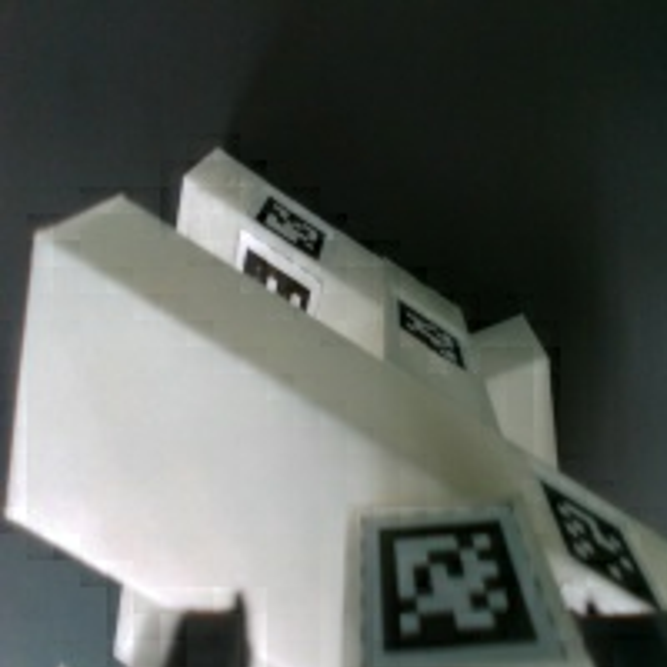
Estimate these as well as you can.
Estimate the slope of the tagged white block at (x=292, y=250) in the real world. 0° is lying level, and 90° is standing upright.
2°.
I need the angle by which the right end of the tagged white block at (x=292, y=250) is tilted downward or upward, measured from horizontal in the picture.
32° down.
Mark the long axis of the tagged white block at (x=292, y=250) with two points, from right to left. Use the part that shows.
(x=391, y=311) and (x=184, y=183)
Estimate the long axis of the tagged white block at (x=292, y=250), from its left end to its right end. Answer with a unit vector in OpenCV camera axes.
x=0.95, y=0.32, z=0.04
